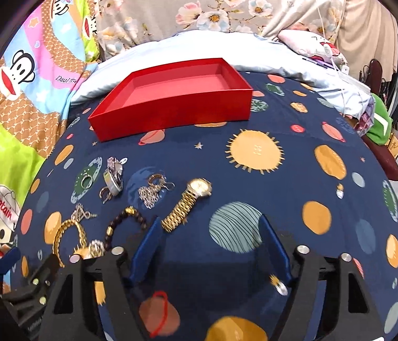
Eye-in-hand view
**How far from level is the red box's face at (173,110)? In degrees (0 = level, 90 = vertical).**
90 degrees

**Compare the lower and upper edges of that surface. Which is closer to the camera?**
Upper

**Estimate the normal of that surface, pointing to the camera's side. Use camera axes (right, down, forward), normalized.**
x=0.09, y=0.77, z=-0.63

